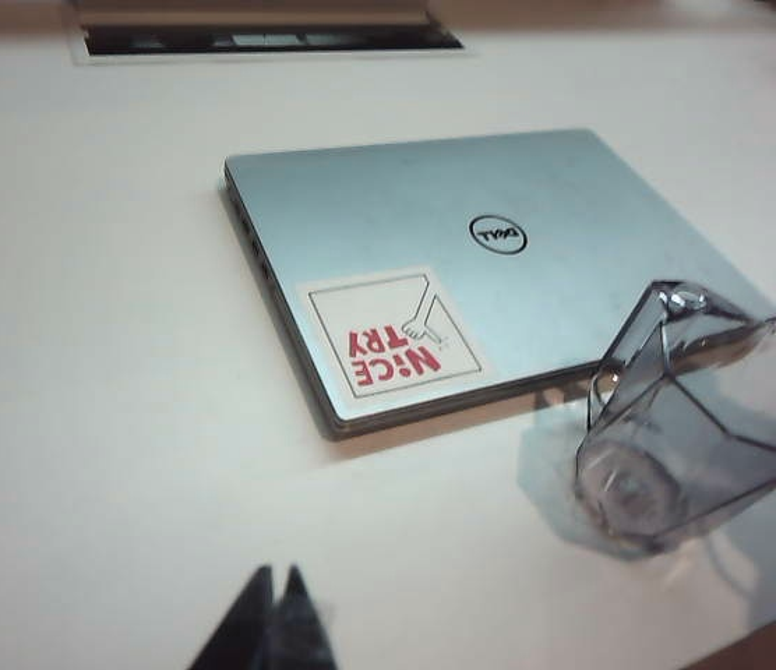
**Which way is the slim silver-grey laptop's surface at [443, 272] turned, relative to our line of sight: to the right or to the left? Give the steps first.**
Normal (right, down, forward): (0.22, -0.65, -0.73)
Result: to the right

